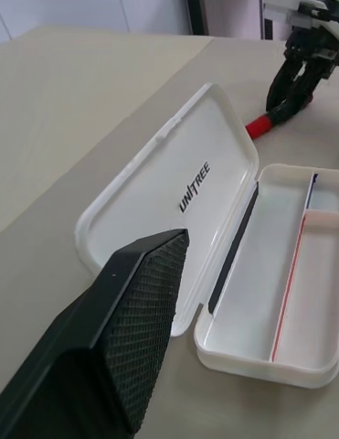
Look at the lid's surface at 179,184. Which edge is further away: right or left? Right
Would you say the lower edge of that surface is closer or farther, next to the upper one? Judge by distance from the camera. Closer
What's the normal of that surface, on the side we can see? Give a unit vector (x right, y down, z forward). x=0.71, y=-0.22, z=-0.67
